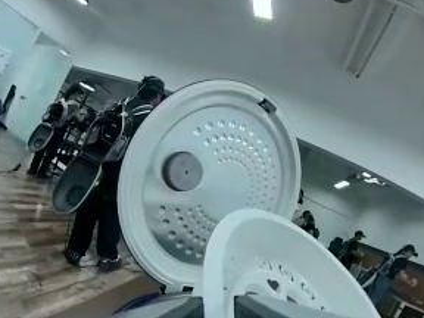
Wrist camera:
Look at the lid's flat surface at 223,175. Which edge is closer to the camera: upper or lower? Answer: Upper.
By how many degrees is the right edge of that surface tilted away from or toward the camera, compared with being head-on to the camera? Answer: Away by 36 degrees.
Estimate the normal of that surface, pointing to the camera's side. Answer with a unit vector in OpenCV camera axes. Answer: x=0.53, y=0.11, z=-0.84
